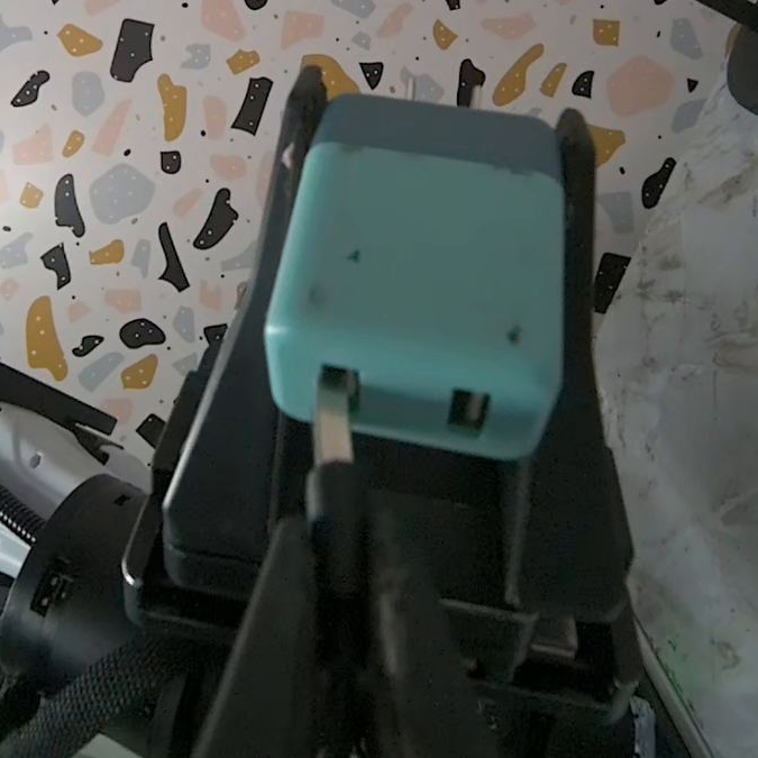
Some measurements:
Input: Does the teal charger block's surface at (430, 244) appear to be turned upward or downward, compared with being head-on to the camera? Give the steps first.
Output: Normal (right, down, forward): x=0.04, y=-0.39, z=-0.92
Result: up
